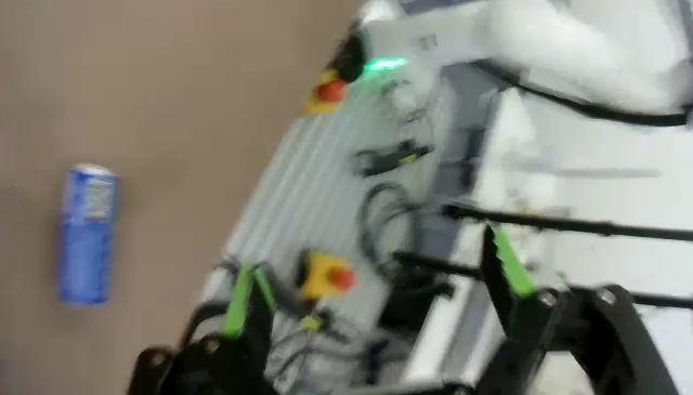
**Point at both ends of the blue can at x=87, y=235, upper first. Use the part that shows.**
x=94, y=165 and x=84, y=306

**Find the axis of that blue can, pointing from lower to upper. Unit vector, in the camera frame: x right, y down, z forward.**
[0.11, -0.99, 0.00]

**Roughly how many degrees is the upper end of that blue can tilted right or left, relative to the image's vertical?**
4 degrees right.

